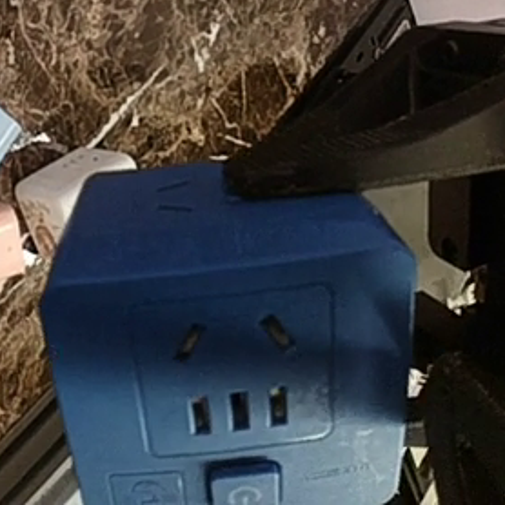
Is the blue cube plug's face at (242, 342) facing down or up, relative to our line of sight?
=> Down
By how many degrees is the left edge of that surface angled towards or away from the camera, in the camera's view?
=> 9° towards
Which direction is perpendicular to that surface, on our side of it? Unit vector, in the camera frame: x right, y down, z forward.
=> [0.16, 0.37, -0.92]
